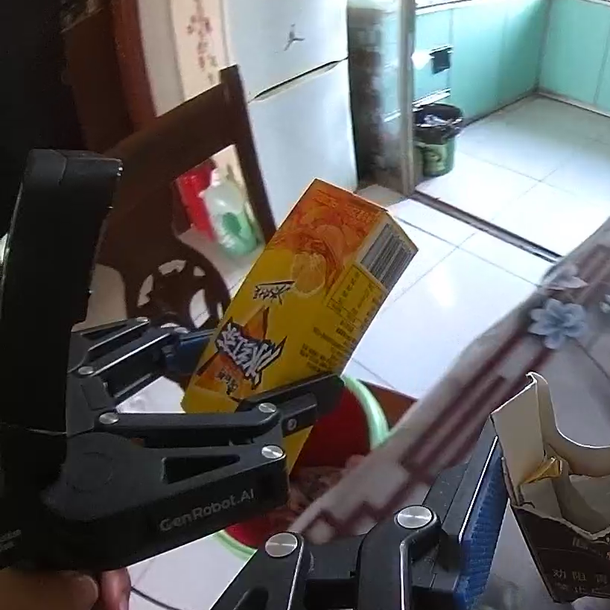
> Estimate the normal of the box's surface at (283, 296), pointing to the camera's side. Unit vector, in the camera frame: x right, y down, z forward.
x=-0.57, y=-0.39, z=-0.72
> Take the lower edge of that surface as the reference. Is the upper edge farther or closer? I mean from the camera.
Farther
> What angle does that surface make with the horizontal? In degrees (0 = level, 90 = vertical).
24°
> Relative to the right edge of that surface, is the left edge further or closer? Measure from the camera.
Further
